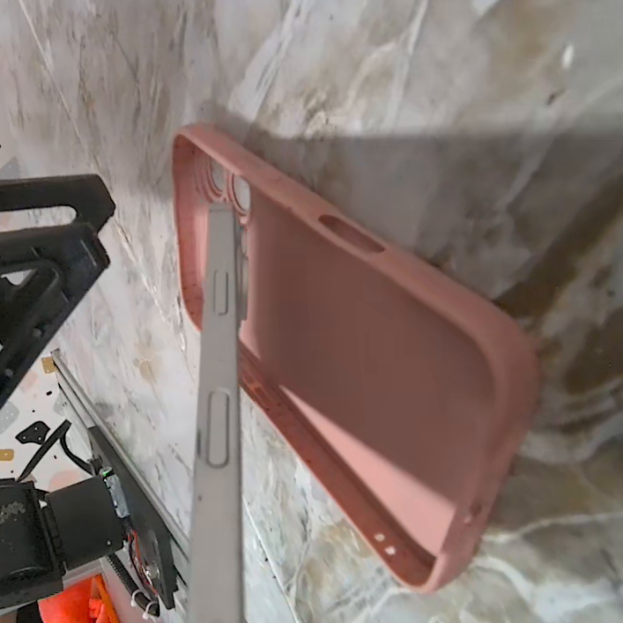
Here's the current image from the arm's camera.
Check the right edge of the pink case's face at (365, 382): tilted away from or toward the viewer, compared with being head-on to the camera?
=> toward the viewer
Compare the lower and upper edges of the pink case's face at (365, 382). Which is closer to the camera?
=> the upper edge
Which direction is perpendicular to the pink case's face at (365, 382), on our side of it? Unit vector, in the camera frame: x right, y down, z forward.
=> [-0.83, 0.25, -0.50]
